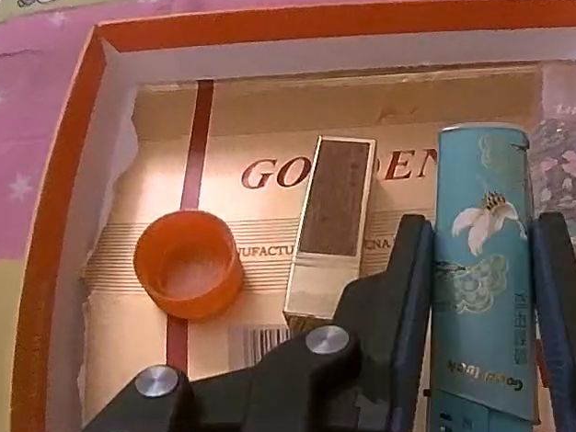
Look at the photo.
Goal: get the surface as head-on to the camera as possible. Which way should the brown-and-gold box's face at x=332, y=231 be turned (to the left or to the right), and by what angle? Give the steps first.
Normal (right, down, forward): (-0.14, -0.57, -0.81)
Result: turn it right by 6 deg
